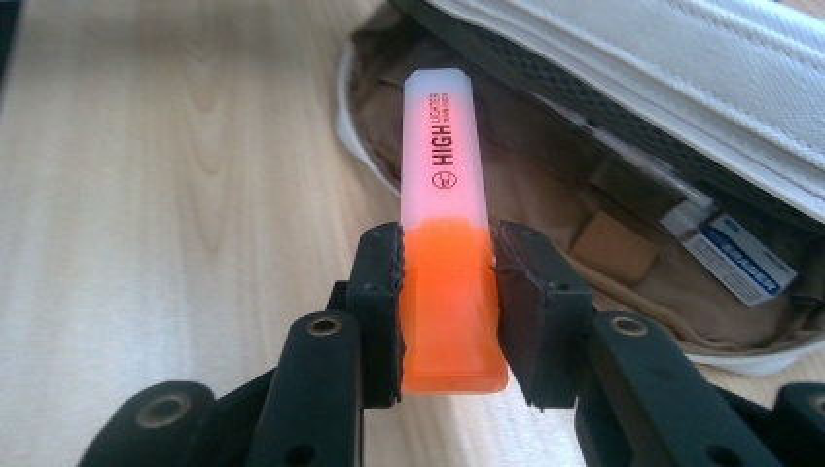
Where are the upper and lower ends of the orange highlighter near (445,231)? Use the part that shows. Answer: (438,69) and (451,393)
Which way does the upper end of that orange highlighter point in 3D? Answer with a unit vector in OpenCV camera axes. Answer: [0.01, -0.83, 0.56]
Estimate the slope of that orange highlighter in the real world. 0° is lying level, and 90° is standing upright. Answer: 6 degrees
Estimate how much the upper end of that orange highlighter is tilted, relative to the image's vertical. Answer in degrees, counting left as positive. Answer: 2
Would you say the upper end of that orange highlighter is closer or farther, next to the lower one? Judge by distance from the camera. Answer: farther
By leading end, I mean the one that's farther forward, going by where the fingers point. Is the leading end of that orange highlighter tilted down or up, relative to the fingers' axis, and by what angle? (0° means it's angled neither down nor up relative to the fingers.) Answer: up by 38 degrees
